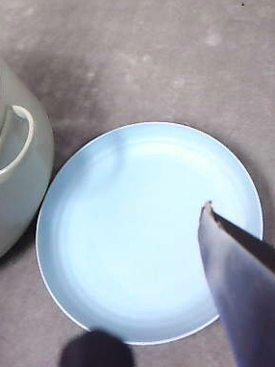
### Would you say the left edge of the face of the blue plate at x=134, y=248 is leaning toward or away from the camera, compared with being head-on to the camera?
Away

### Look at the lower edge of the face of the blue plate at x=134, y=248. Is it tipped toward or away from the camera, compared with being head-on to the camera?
Toward

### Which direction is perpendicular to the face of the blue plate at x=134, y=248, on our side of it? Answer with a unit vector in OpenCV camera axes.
(-0.25, -0.41, -0.88)

